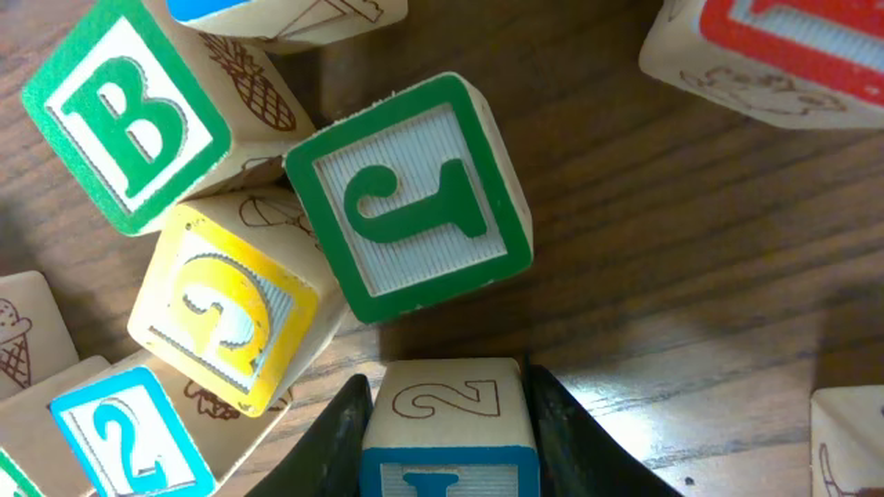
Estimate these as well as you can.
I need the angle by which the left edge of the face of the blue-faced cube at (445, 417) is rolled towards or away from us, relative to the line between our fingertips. Away by 3°
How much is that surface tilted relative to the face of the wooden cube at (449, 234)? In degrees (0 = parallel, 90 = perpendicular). 86°
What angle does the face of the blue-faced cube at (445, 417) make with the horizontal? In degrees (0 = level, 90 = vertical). 87°
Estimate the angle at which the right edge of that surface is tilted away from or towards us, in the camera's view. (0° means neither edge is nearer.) Towards by 4°
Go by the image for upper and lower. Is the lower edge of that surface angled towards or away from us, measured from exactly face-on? Towards
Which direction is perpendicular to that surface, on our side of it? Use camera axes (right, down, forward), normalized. [-0.04, -0.96, -0.28]
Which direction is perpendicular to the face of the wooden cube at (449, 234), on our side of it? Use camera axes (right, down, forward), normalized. [-0.19, 0.23, -0.95]
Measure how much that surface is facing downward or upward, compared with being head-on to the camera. Down by 11°
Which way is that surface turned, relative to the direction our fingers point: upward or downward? Up
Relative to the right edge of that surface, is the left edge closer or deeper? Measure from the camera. Deeper
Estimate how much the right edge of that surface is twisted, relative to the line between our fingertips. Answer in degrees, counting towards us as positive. 11
